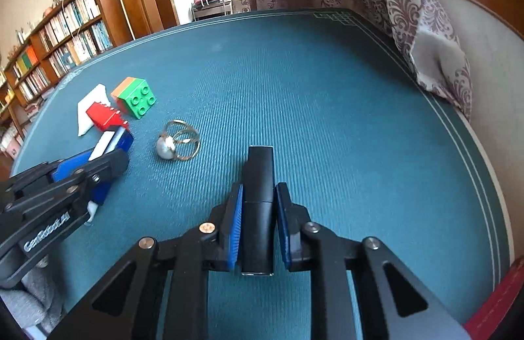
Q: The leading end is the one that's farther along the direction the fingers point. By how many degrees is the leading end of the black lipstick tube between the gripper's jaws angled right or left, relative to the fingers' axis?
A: Right by 2°
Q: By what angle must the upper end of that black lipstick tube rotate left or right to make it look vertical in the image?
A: Turn it left by 2°
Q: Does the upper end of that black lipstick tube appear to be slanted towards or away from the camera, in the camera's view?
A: Away
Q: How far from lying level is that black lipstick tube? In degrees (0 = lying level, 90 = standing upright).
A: 4°
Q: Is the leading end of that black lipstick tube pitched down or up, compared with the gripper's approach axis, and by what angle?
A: Up by 34°
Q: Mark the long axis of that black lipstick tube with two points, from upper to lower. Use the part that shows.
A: (x=260, y=146) and (x=255, y=275)
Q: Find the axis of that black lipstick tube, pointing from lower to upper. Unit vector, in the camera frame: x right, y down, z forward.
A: (0.03, -0.85, 0.53)
